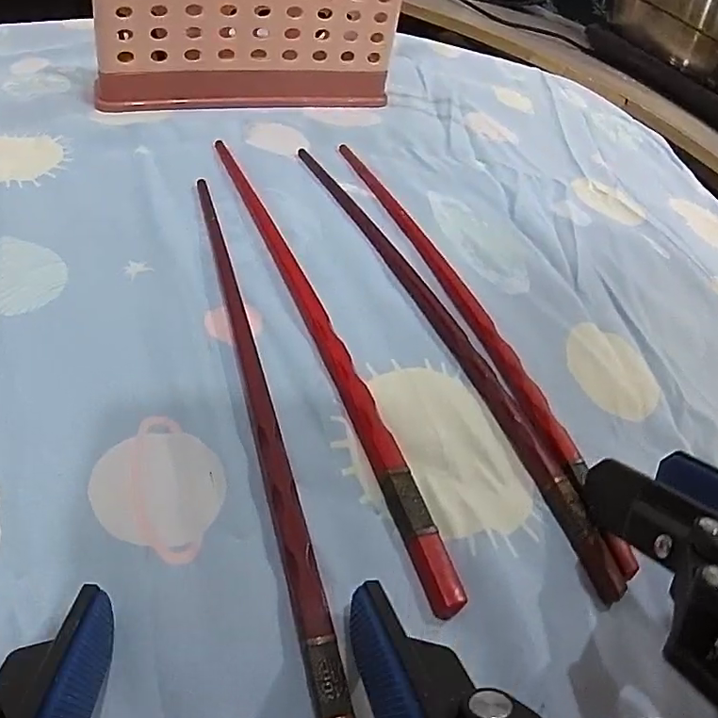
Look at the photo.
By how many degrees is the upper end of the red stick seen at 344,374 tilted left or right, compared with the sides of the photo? Left by 27 degrees
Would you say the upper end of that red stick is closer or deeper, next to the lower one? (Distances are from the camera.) Deeper
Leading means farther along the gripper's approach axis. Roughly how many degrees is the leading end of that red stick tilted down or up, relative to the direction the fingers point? Up by 38 degrees
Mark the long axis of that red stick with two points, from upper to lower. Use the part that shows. 217,142 and 454,615
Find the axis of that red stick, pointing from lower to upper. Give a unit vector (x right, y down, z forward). (-0.37, -0.70, 0.61)
